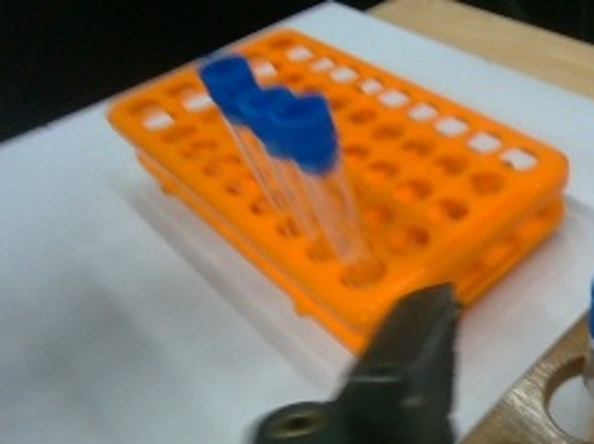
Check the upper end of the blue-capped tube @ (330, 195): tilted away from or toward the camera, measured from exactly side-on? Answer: Toward.
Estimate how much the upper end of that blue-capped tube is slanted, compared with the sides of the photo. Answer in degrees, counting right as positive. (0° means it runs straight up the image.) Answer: -21
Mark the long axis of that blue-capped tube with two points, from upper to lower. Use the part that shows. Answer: (292, 98) and (365, 284)
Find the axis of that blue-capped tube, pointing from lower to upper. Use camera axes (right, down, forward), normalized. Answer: (-0.30, -0.69, -0.66)
